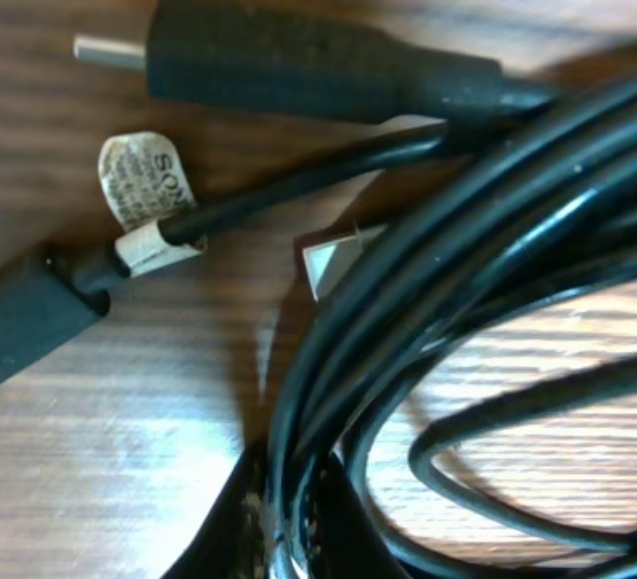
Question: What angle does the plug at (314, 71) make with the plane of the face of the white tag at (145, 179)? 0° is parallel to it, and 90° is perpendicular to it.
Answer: 2°

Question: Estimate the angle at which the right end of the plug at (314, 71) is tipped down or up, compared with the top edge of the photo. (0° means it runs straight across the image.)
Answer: 6° down

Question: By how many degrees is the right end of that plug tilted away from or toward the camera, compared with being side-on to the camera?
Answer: 4° away from the camera

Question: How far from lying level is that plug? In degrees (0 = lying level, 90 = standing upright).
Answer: 2°

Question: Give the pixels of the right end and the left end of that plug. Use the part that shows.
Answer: (552, 95) and (75, 49)

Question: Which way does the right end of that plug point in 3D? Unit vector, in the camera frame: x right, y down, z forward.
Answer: (0.99, 0.07, 0.10)

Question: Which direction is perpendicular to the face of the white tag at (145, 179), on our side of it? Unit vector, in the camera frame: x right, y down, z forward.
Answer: (0.08, 0.58, -0.81)

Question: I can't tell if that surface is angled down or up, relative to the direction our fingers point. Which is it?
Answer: Down

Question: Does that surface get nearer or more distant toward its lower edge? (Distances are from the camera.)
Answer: More distant

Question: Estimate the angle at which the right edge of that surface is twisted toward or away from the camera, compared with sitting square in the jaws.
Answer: 3° away from the camera

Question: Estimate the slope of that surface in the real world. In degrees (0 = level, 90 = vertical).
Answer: 0°

